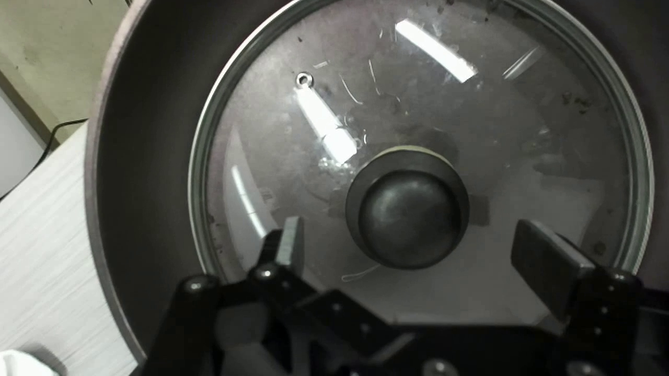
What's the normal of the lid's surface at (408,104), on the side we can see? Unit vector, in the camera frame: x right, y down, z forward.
(-0.16, 0.13, -0.98)
